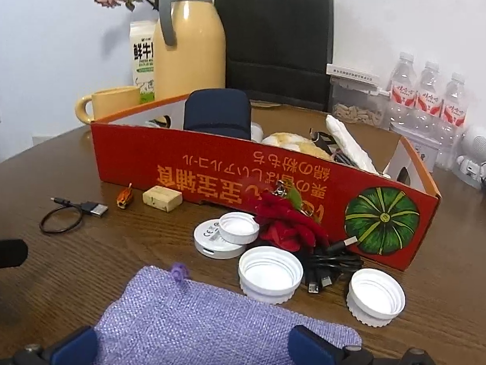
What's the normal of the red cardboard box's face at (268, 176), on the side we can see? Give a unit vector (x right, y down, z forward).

x=-0.37, y=0.40, z=-0.84

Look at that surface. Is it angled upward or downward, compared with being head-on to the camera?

down

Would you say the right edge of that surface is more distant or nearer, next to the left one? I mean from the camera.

nearer

